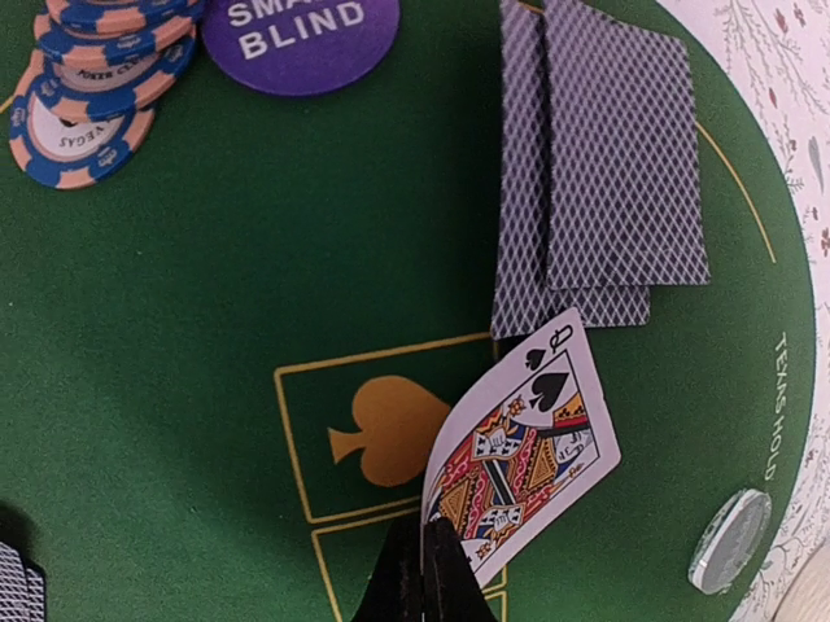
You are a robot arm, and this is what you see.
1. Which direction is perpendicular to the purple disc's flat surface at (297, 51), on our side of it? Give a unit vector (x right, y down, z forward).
x=0.32, y=0.19, z=-0.93
